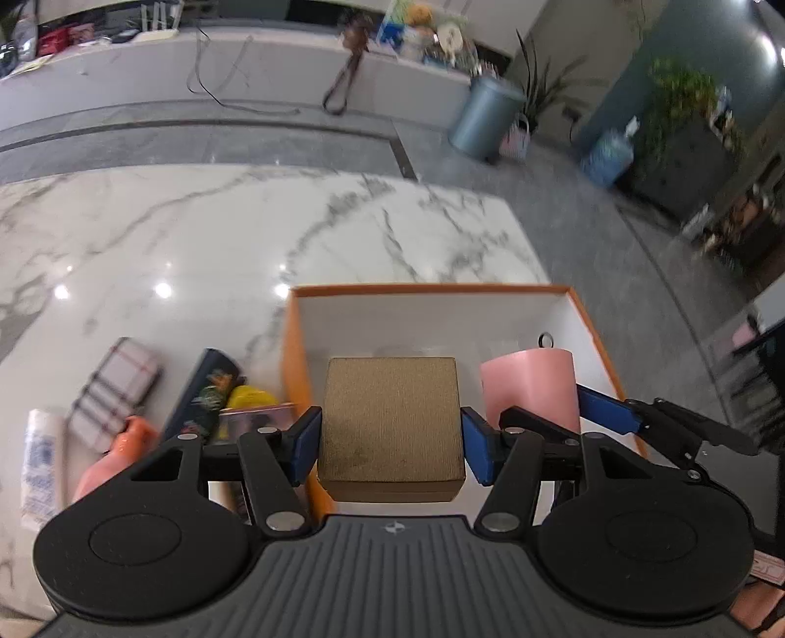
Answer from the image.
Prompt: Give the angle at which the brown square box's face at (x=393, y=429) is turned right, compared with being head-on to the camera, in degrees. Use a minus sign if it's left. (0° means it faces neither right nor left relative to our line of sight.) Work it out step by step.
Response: Normal (right, down, forward): [-0.03, -0.58, -0.81]
Result: -2

